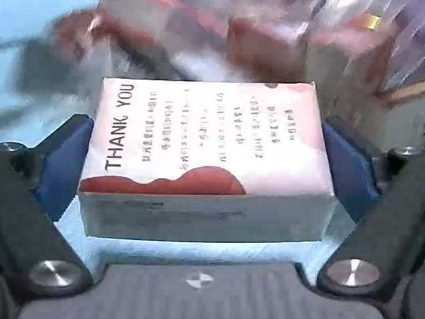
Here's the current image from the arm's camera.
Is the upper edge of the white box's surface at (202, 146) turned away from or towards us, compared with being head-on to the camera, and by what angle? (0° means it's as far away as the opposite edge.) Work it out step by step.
Normal (right, down, forward): [0.01, -0.63, -0.78]
Result: 41° away

